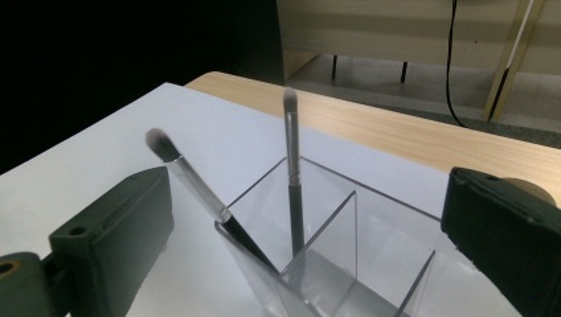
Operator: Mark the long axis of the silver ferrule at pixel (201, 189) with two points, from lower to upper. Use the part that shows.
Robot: (227, 220) and (174, 156)
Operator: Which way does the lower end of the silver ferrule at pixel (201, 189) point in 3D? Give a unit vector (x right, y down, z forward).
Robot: x=0.38, y=0.71, z=0.59
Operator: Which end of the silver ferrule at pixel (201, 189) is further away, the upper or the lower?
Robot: the lower end
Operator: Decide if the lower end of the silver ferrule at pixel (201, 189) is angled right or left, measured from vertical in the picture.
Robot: right
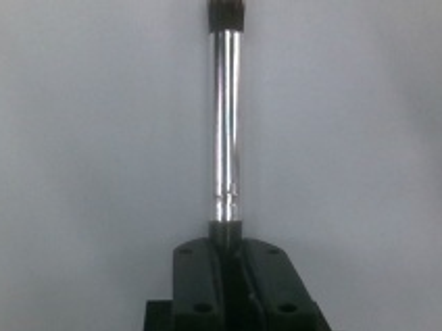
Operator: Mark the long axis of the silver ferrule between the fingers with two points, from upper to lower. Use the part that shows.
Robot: (225, 30) and (227, 221)
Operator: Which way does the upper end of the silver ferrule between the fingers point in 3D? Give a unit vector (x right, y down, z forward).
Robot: x=-0.02, y=-1.00, z=0.03
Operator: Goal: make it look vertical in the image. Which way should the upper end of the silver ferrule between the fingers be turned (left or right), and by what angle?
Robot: 0 degrees
